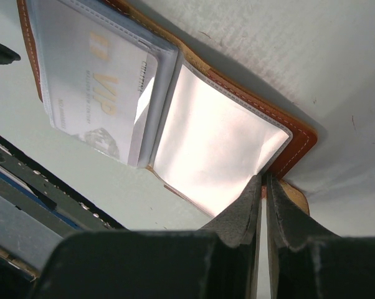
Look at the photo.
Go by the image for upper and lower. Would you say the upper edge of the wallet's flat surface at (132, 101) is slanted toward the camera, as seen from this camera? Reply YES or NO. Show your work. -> Normal (right, down, forward): (-0.42, 0.64, -0.65)
Result: YES
